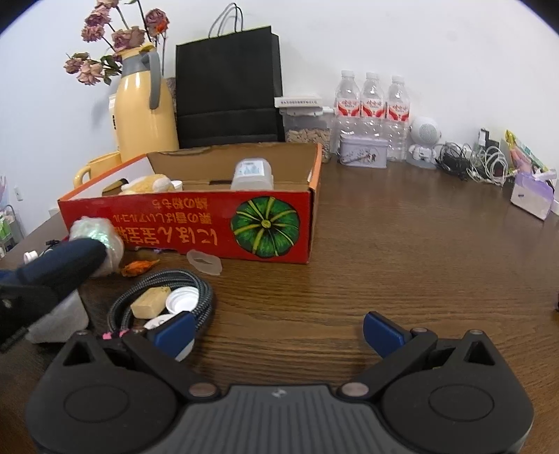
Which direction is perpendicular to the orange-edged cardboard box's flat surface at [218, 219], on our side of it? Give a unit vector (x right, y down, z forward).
x=-0.16, y=0.50, z=-0.85
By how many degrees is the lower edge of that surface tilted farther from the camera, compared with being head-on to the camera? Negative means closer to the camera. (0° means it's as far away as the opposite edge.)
31
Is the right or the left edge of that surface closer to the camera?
right
